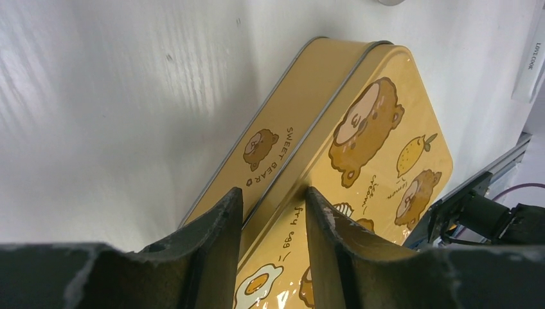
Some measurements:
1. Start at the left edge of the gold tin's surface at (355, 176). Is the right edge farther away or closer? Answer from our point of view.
farther away
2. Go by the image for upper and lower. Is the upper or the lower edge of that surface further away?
lower
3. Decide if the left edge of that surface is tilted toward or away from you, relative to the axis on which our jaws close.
toward
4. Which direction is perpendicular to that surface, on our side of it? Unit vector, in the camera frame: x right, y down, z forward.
(0.55, 0.39, -0.74)
